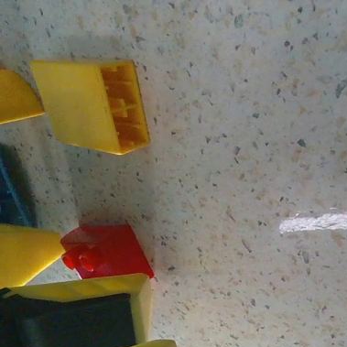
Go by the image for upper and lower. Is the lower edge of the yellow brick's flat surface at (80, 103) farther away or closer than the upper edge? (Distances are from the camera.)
Farther away
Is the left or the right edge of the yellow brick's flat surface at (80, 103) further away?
Left
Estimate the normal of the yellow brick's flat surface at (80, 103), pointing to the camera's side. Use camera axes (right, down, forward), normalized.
(-0.68, 0.35, -0.64)
